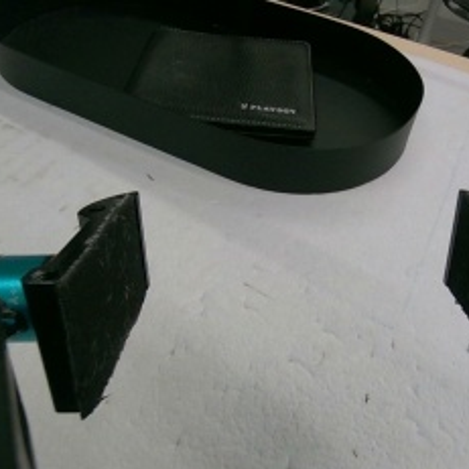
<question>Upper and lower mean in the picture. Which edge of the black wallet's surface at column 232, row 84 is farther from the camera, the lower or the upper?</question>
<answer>Upper</answer>
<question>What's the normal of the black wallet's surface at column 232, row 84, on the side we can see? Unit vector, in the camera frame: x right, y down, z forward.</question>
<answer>x=0.04, y=-0.62, z=-0.78</answer>
